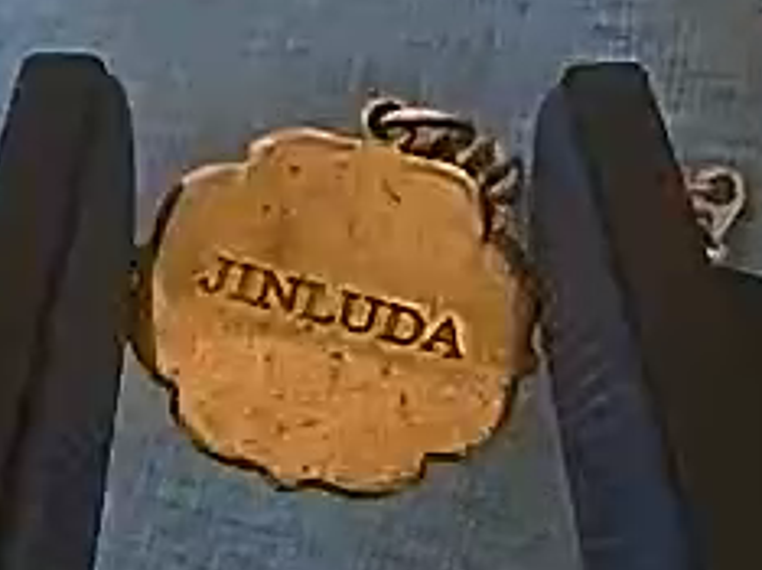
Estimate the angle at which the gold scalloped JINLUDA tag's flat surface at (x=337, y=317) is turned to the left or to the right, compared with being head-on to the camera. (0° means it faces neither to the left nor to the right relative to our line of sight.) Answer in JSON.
{"direction": "left", "degrees": 4}

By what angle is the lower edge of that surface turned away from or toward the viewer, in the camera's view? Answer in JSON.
{"direction": "toward", "degrees": 5}

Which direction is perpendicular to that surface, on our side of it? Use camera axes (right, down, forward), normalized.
(-0.05, -0.11, -0.99)

